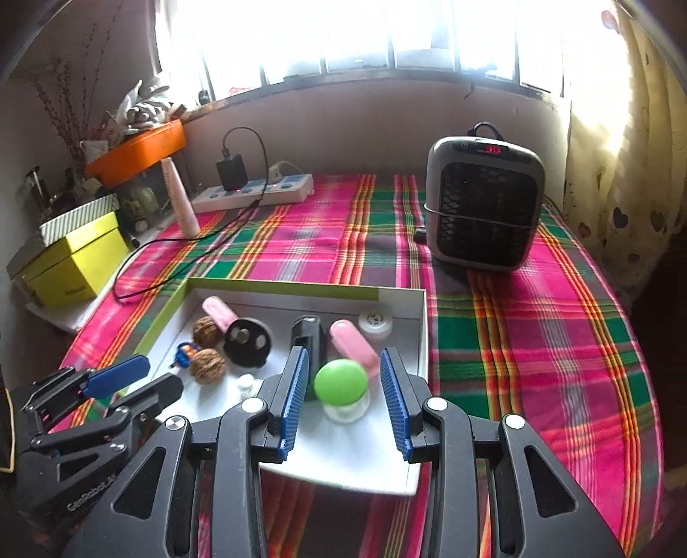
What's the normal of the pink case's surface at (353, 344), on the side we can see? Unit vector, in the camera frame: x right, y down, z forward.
(-0.09, -0.66, -0.75)
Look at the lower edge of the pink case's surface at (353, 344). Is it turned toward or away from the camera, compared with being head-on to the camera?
toward
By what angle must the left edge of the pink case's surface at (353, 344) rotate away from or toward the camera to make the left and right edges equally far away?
turn it 4 degrees toward the camera
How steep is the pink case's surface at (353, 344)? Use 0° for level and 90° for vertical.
7 degrees
